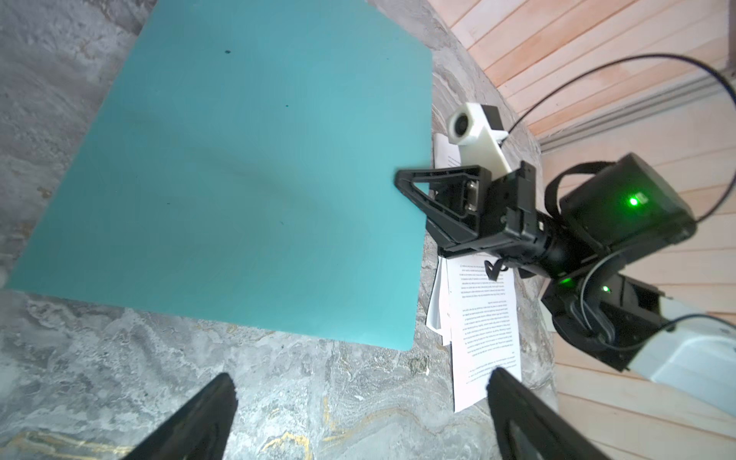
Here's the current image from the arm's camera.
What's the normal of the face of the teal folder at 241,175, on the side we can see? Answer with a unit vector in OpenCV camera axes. [0.45, -0.24, -0.86]
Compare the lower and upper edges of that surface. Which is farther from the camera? the upper edge
